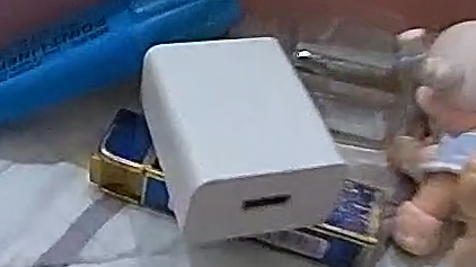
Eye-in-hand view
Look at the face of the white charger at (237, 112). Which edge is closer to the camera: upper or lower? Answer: Lower.
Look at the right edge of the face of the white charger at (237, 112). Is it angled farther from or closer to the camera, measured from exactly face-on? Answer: Farther.
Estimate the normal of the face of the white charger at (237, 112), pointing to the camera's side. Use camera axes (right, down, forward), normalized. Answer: (0.15, -0.69, -0.71)
